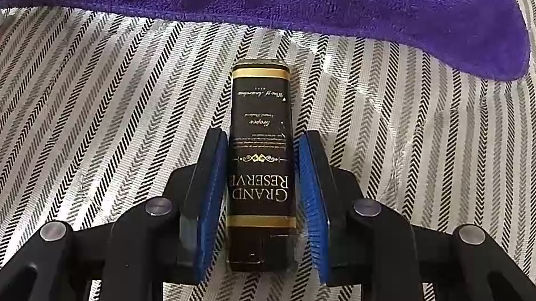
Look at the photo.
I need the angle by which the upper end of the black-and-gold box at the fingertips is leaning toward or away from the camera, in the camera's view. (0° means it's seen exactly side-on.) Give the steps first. Ends: upper (x=262, y=61); lower (x=261, y=272)
Axis, lower to upper (right, down, forward): (0.00, -0.96, 0.26)
Result: 14° away
